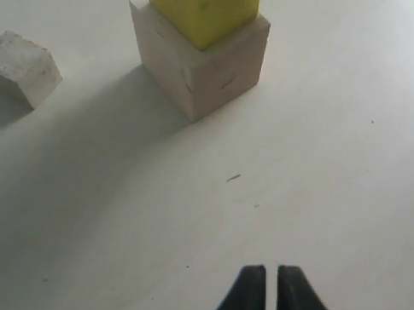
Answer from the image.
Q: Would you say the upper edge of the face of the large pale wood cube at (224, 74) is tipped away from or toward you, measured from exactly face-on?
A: Toward.
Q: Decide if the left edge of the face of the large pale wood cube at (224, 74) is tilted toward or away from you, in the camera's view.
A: Toward.
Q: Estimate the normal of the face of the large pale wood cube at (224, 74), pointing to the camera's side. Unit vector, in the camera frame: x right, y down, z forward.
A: [0.60, 0.72, -0.34]
